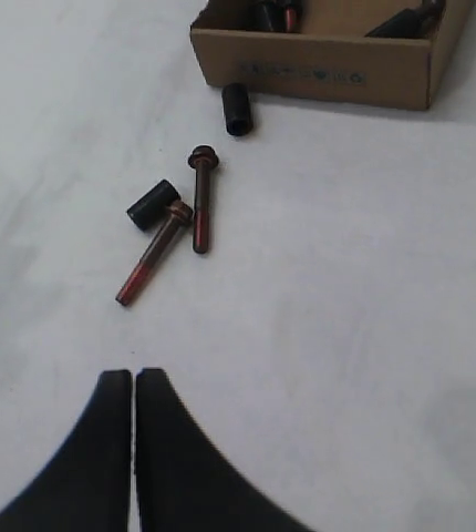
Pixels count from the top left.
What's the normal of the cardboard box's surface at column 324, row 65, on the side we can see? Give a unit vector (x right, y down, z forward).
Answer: (-0.41, 0.84, -0.37)
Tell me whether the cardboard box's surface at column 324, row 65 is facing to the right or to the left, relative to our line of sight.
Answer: Left
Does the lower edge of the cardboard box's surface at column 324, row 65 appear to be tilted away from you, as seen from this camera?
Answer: Yes
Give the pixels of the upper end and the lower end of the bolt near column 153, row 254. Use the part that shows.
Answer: column 185, row 203 and column 121, row 305
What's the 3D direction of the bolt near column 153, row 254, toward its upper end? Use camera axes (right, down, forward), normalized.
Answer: (0.50, -0.84, 0.20)
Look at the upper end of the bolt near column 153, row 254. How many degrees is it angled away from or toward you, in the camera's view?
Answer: 8 deg away
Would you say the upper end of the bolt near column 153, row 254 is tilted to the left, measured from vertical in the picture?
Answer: No
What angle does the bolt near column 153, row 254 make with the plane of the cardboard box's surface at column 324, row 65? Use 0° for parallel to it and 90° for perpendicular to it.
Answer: 79 deg
